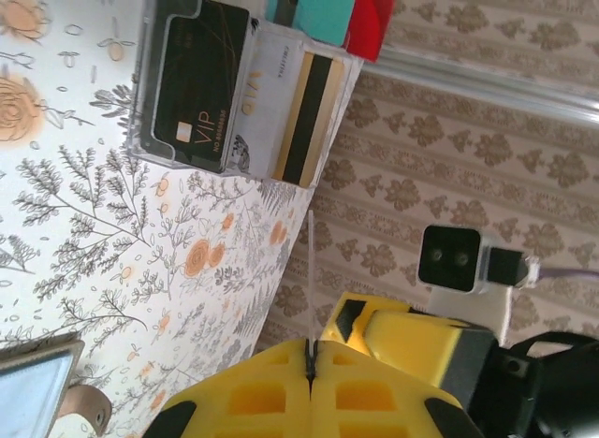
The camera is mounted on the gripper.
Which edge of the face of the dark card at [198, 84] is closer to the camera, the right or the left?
right
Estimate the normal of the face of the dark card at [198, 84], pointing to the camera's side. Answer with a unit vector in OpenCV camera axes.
[-0.12, 0.27, -0.96]
